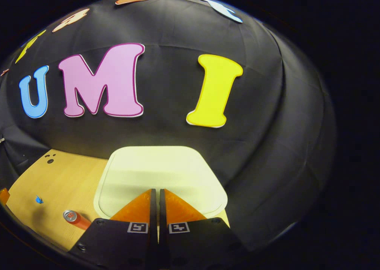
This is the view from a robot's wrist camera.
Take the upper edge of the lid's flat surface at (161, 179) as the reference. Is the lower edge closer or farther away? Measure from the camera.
Closer.
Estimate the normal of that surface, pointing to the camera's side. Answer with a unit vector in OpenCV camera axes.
x=0.14, y=-0.91, z=-0.39
